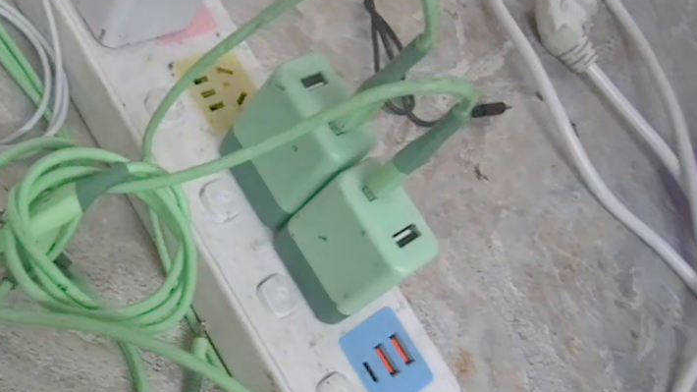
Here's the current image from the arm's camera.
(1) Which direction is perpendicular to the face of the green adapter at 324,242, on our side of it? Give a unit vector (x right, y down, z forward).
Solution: [-0.59, 0.29, -0.75]
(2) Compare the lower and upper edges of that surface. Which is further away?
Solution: lower
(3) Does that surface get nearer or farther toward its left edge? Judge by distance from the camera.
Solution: farther
